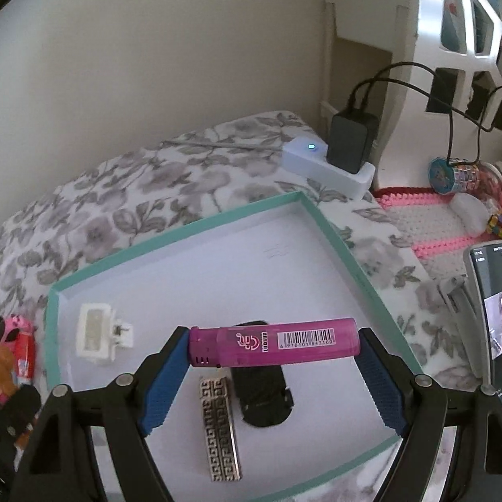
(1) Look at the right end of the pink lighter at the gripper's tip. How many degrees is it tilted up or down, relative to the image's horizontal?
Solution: 5 degrees up
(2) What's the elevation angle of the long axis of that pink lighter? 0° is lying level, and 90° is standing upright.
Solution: 1 degree
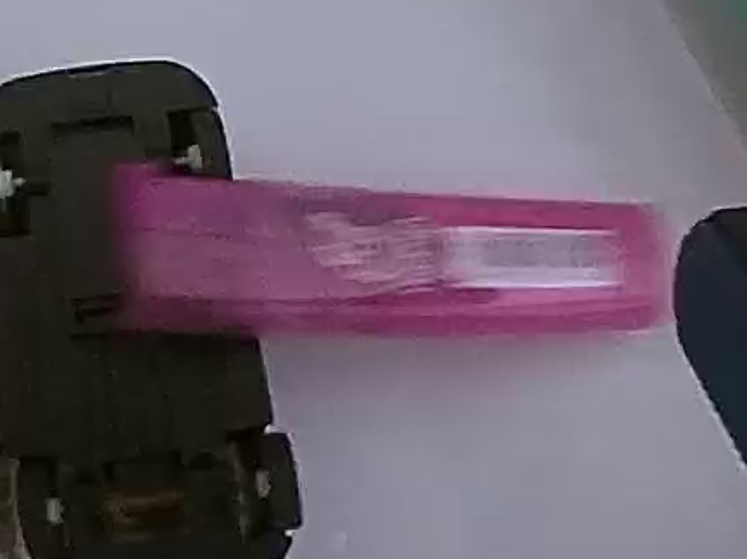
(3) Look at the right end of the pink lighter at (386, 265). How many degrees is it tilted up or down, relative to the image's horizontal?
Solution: 1 degree down
